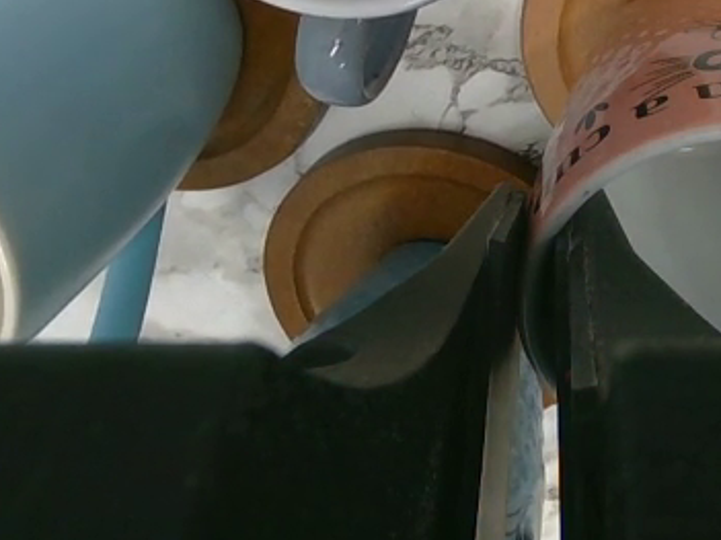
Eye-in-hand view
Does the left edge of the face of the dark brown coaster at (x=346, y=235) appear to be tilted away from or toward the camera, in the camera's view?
Away
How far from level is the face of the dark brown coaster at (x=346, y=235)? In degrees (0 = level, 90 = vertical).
3°
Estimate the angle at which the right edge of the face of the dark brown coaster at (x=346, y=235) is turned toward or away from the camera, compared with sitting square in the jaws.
Toward by 5°
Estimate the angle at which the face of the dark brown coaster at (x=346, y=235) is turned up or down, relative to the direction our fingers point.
Up by 26°
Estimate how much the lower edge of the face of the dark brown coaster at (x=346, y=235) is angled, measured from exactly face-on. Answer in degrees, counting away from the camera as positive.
35
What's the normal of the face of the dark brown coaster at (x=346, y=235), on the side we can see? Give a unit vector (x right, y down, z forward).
[-0.30, 0.57, -0.76]
